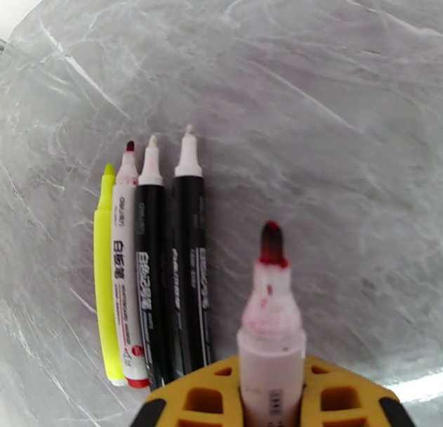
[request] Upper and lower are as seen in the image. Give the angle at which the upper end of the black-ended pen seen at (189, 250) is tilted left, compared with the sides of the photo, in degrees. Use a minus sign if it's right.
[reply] 1
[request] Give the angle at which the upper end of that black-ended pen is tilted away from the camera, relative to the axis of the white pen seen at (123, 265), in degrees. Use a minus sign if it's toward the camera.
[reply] 0
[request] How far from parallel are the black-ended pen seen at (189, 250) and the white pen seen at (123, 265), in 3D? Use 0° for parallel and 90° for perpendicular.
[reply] 0°
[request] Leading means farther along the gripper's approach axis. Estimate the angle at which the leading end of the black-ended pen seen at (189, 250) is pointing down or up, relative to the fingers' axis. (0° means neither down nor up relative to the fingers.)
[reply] 57° up
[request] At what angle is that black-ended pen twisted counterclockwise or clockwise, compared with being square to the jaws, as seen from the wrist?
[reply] 2° counterclockwise
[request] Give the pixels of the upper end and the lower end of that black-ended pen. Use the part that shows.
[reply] (192, 126) and (197, 372)
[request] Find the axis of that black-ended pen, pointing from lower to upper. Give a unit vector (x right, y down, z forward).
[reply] [-0.01, -0.99, 0.12]
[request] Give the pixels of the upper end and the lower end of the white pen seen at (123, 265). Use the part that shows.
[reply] (128, 141) and (139, 388)
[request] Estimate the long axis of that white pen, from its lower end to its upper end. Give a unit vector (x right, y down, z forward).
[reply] [-0.02, -0.99, 0.11]
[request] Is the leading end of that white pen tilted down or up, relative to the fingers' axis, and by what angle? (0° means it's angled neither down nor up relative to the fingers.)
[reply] 58° up
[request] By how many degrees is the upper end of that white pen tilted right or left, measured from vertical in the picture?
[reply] 3° left
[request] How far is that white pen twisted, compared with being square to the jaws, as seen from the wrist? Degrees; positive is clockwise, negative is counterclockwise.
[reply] -3
